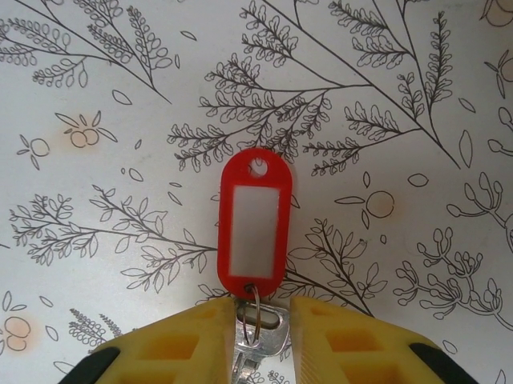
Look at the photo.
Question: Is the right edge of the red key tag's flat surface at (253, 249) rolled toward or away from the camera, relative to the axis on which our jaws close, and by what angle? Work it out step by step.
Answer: Normal (right, down, forward): [-0.03, 0.09, -1.00]
Line between the fingertips: [1.00, -0.02, -0.01]
Result: Toward the camera by 2 deg

